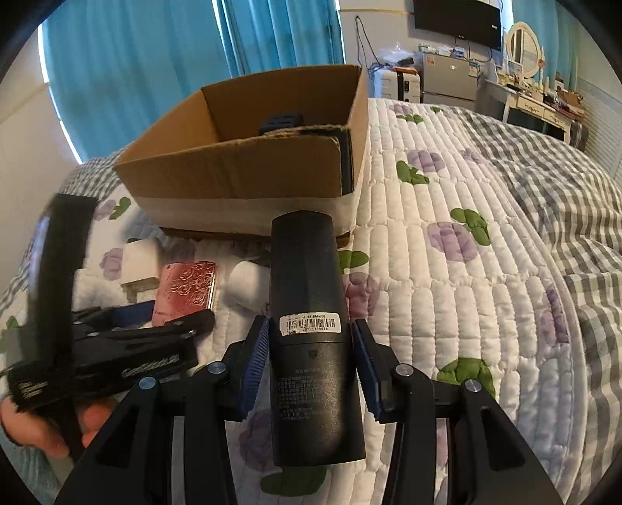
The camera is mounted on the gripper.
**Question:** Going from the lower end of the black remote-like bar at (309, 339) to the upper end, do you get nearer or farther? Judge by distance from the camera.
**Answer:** Farther.

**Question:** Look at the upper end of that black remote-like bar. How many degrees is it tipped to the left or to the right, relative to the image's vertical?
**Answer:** Left by 3 degrees.

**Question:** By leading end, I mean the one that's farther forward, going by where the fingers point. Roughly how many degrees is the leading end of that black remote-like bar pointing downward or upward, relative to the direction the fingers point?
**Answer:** Up by 38 degrees.

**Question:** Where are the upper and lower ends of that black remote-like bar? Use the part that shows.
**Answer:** (303, 210) and (317, 465)

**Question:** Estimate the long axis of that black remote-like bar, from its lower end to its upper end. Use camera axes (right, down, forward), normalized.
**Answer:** [-0.06, -0.77, 0.63]

